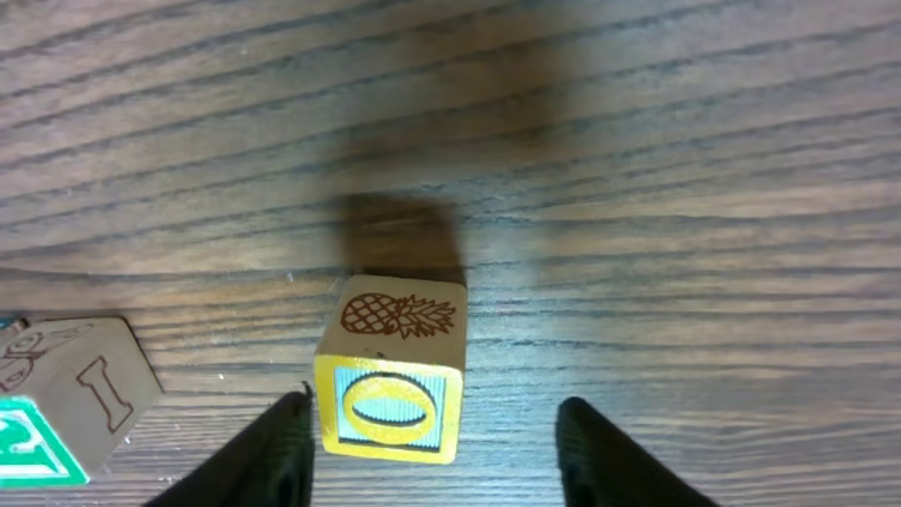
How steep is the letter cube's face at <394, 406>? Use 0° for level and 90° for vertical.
3 deg

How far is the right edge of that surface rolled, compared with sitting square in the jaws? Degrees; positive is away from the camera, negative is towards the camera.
-4

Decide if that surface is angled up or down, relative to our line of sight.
down

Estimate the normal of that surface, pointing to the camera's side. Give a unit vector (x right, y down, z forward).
[-0.06, 0.40, -0.92]

